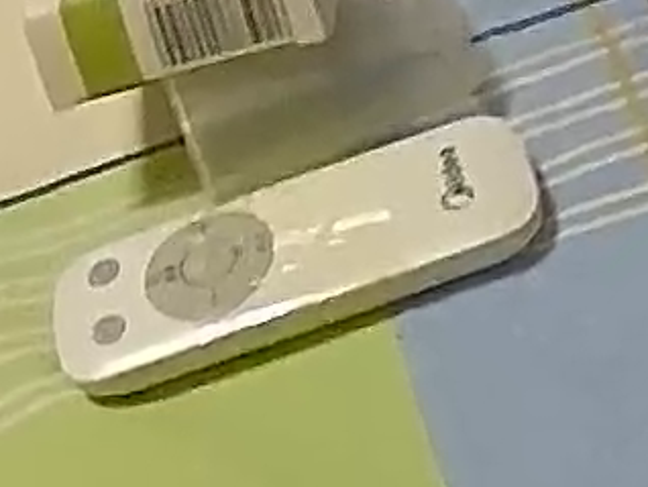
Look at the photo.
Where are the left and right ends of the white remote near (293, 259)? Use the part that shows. (52, 344) and (535, 176)
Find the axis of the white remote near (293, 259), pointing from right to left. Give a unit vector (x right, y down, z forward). x=-0.94, y=0.32, z=0.09
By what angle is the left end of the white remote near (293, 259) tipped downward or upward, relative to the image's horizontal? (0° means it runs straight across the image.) Down by 19°
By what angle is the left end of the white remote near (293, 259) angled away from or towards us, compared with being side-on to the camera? Away by 7°
